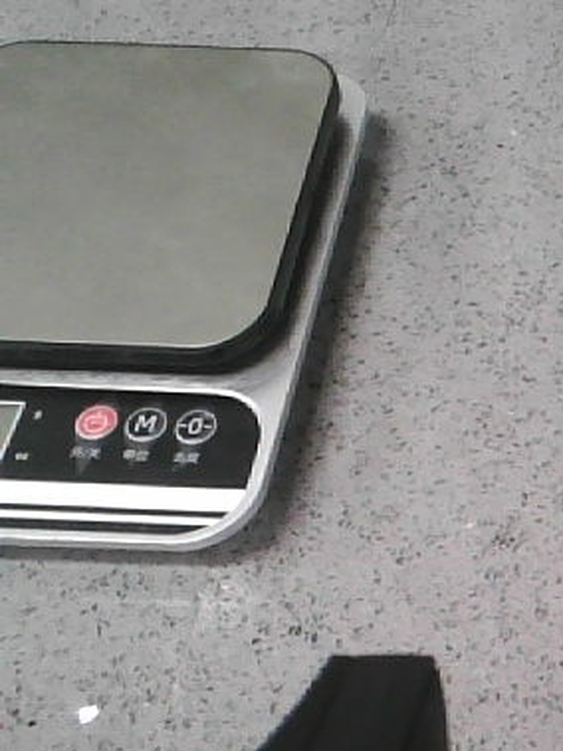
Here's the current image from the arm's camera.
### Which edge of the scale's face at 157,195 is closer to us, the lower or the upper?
lower

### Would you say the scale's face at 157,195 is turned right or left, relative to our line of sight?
left

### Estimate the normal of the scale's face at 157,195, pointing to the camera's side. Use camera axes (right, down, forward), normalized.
(-0.25, -0.59, -0.76)

